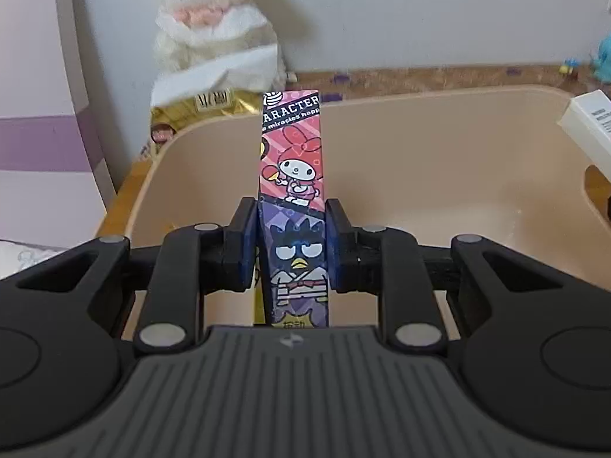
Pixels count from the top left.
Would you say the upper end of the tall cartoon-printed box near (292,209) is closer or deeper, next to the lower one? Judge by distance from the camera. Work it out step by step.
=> Ends: upper (290,91); lower (295,327)
Axis, lower to upper (right, down, forward): (-0.03, -0.96, 0.28)
Result: Deeper.
